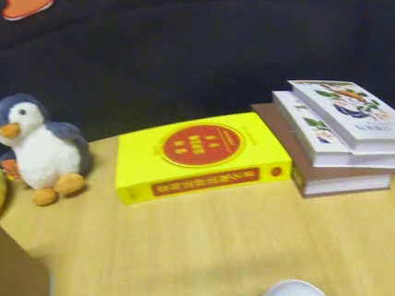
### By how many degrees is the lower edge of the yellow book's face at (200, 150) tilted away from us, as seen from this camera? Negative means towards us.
-56

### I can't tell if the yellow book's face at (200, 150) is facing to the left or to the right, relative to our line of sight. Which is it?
To the left.

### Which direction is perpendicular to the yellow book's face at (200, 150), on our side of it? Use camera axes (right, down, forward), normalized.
[-0.15, -0.83, -0.54]

